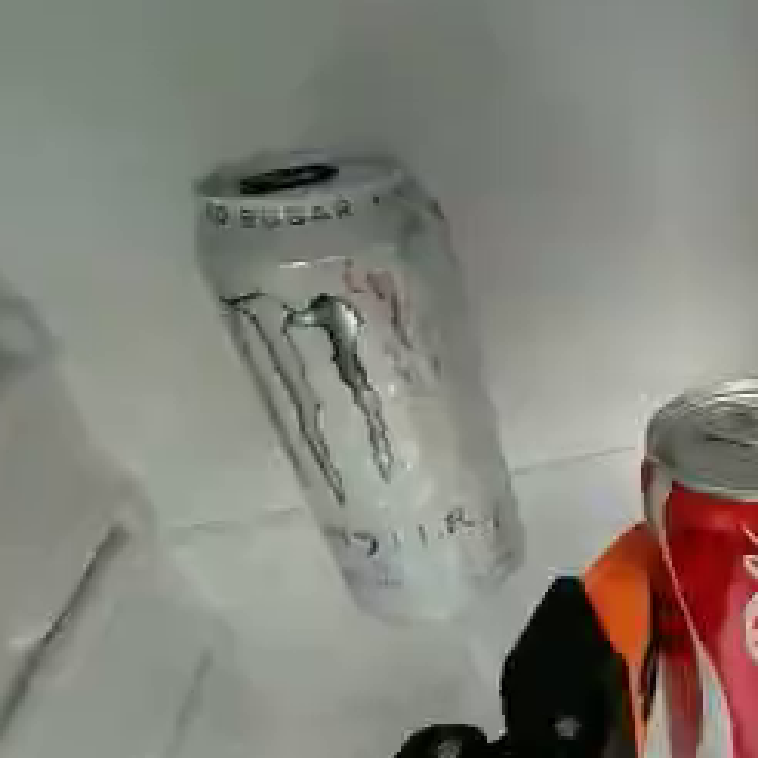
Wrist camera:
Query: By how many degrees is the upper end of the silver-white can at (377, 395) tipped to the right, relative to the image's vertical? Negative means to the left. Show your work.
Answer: Ends: upper (297, 153); lower (450, 613)
Result: -18
